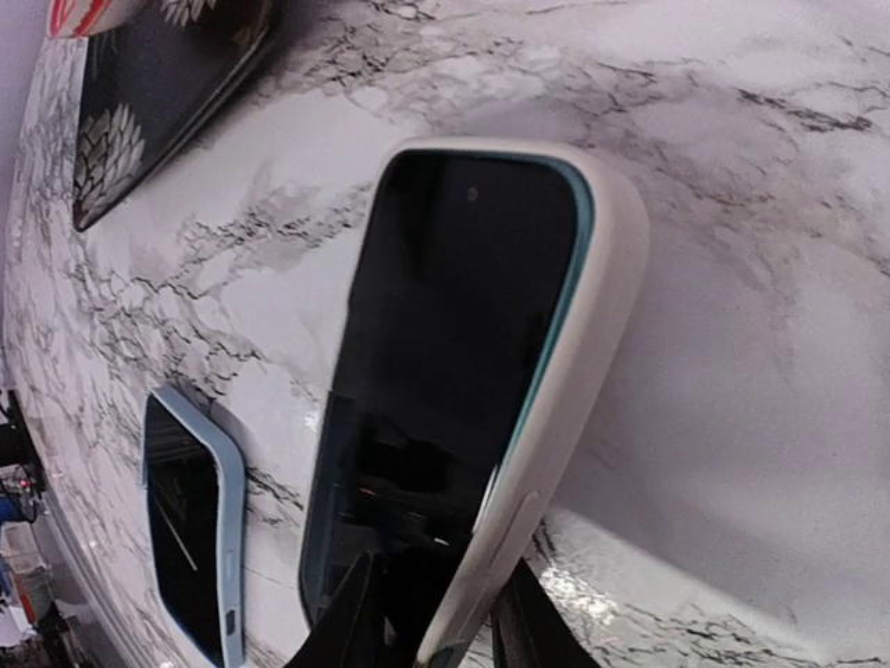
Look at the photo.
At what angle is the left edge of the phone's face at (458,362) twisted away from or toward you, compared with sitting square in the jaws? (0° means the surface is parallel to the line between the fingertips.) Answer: away by 44°
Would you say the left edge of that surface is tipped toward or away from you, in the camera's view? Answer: away
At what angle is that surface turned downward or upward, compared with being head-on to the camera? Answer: up by 1°
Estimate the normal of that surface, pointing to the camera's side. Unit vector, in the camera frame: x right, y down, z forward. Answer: [-0.68, -0.06, -0.73]
